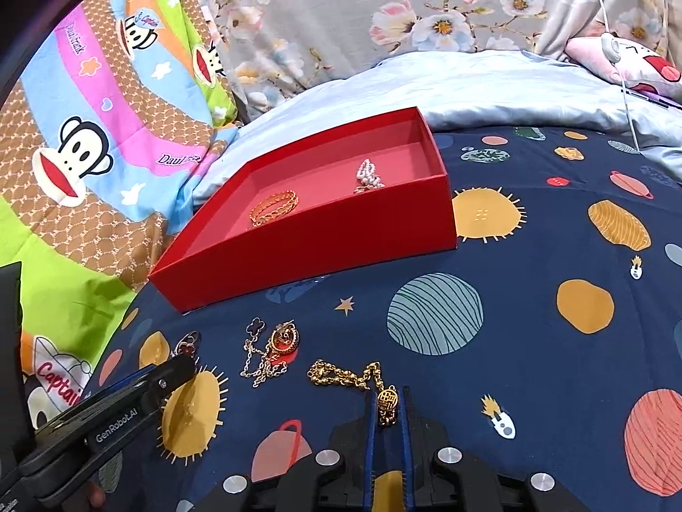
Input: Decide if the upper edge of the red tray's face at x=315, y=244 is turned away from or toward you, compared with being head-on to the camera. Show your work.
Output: Normal (right, down, forward): x=-0.12, y=0.63, z=-0.77
Result: Toward
